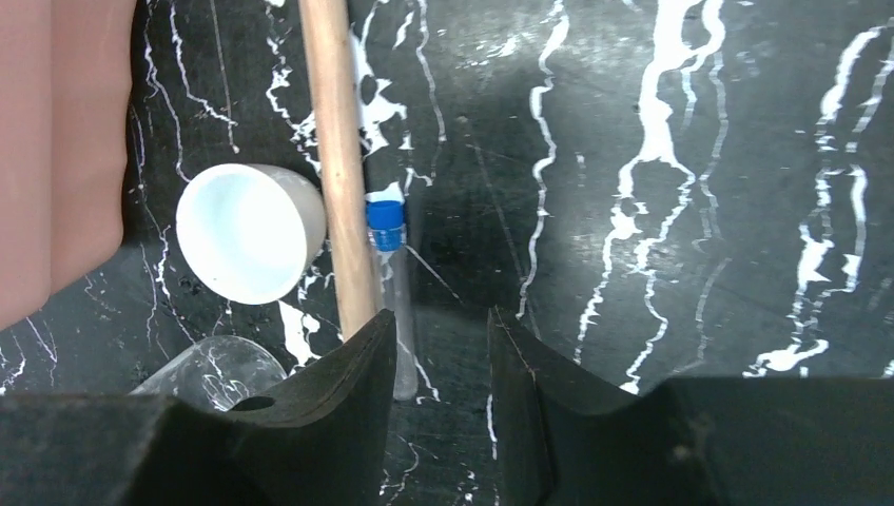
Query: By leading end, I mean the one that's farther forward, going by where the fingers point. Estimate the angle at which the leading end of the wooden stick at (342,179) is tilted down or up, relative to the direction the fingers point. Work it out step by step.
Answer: Ends: upper (323,0); lower (359,337)
Axis, lower to upper (right, down, forward): [-0.03, -0.94, -0.34]
Fingers: [-0.01, -0.76, 0.65]
Result: Up by 61°.
